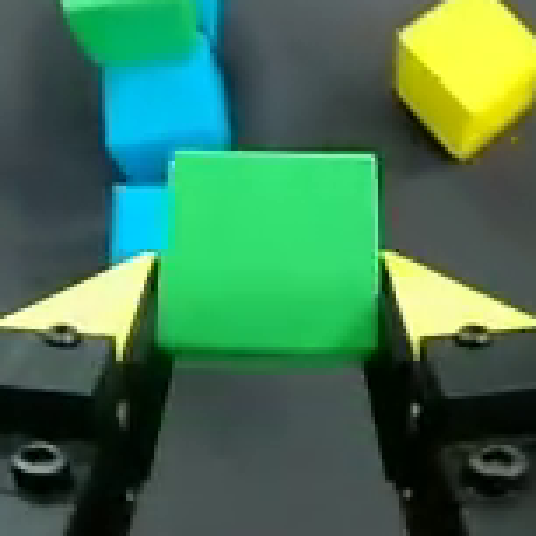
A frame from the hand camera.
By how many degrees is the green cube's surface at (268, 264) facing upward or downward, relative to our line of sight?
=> Up by 10 deg.
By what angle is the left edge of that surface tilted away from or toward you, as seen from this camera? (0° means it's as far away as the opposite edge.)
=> Toward by 1 deg.
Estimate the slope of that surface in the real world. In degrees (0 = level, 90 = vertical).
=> 7 deg.
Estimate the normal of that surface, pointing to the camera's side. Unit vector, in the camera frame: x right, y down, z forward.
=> (0.01, -0.17, -0.99)
